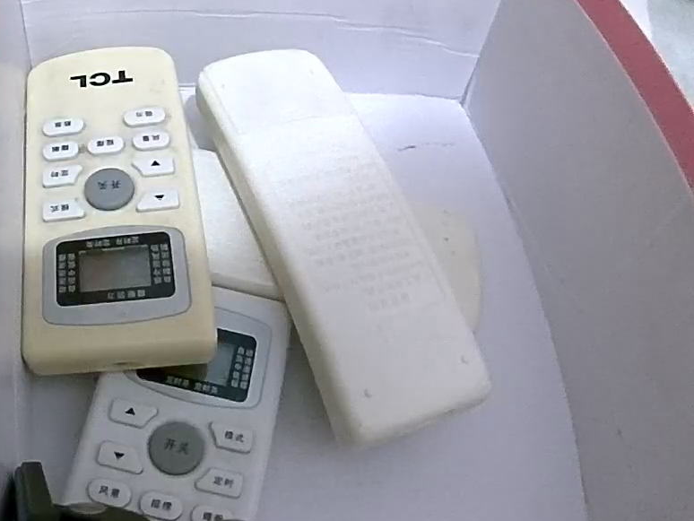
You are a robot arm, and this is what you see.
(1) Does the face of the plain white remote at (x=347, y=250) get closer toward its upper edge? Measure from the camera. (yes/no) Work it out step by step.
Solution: Normal (right, down, forward): (0.30, -0.51, -0.81)
Result: no
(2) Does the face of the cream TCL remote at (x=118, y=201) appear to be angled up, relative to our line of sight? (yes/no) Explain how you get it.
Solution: Normal (right, down, forward): (0.27, -0.51, -0.81)
Result: yes
